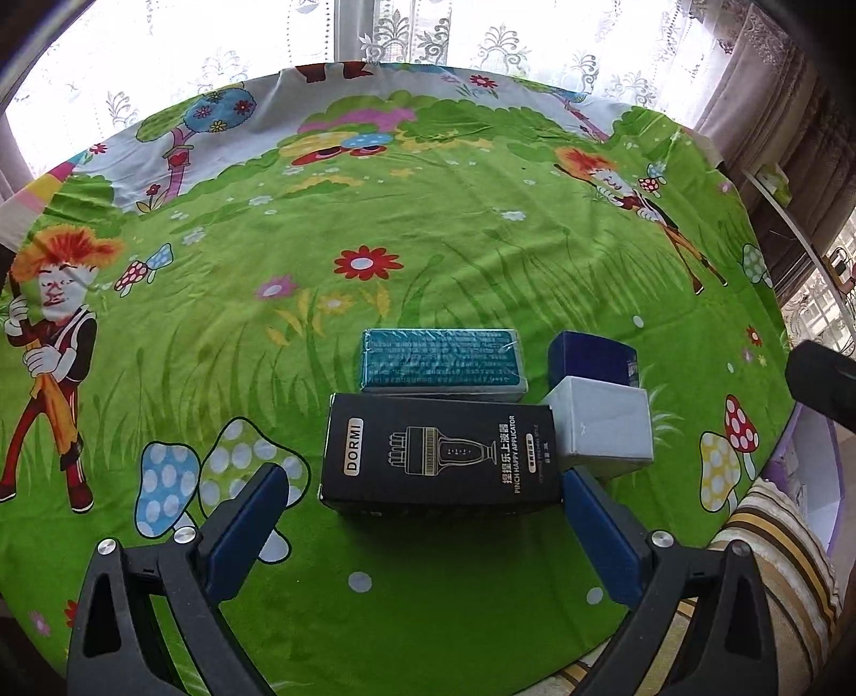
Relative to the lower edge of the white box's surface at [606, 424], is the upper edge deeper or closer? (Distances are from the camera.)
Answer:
Deeper.
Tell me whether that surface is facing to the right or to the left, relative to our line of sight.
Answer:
Right.
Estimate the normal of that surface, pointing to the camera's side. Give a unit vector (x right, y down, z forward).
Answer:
(0.10, -0.50, -0.86)
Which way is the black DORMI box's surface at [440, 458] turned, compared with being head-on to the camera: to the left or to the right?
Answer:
Right.
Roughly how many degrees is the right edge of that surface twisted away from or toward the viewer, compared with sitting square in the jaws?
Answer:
Away by 5°.
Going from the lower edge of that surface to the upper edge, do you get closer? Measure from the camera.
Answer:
No.
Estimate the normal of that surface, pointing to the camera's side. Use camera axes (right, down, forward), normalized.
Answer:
(0.12, -0.53, -0.84)
